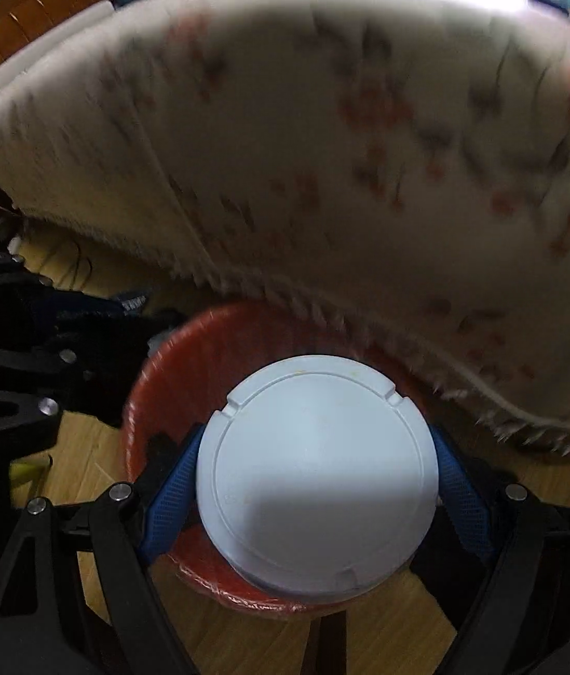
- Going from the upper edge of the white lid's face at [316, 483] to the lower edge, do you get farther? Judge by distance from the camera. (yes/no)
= No.
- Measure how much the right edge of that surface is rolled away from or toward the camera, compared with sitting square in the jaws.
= Away from the camera by 1°.
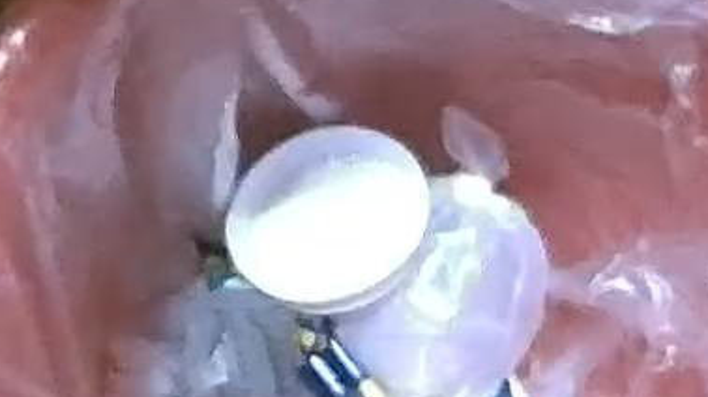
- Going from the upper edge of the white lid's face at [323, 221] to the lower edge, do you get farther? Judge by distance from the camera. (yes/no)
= No.
